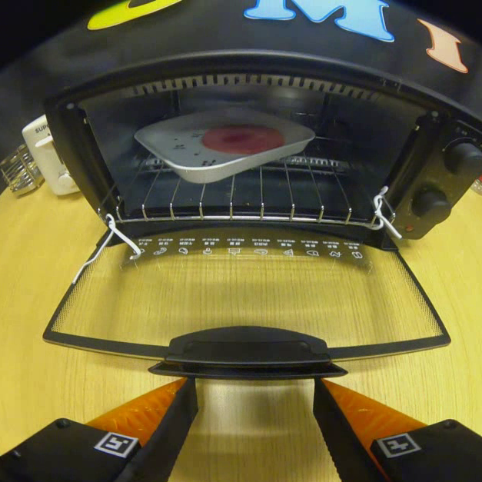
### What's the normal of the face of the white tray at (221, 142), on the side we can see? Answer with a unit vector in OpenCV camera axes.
(0.02, -0.60, -0.80)

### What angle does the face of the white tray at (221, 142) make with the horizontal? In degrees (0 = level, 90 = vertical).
4 deg.

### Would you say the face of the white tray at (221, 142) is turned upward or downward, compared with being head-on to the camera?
Upward.

